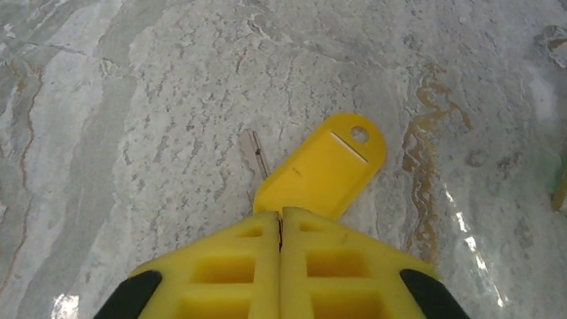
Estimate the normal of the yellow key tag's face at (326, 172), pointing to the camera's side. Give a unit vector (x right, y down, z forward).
x=0.12, y=-0.40, z=-0.91
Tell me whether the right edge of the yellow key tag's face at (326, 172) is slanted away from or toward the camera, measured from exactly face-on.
Away.
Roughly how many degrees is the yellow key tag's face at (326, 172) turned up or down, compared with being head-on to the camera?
Up by 22°.
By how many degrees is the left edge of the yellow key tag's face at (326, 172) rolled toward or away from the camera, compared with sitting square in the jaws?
Toward by 7°.
